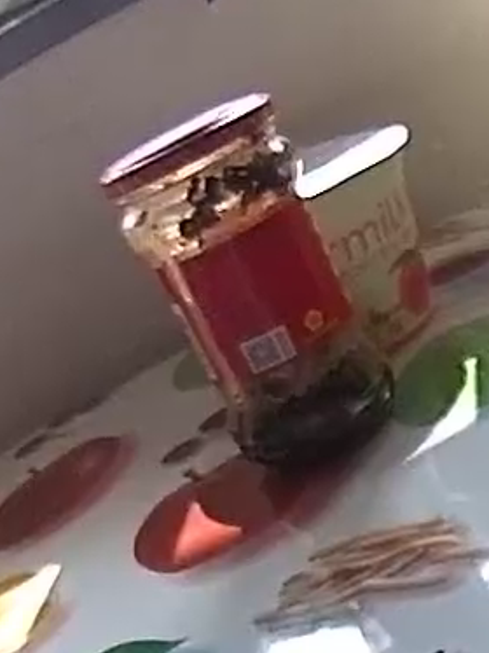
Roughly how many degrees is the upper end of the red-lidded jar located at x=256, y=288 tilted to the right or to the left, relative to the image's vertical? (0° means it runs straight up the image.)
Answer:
To the left by 27°.
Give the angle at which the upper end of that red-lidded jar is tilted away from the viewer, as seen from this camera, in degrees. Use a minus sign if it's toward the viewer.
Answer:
-13
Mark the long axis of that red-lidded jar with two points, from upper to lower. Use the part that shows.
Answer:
x=176, y=126 and x=340, y=451
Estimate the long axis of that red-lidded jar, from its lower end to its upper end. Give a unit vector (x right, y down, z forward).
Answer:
(-0.46, -0.85, -0.25)
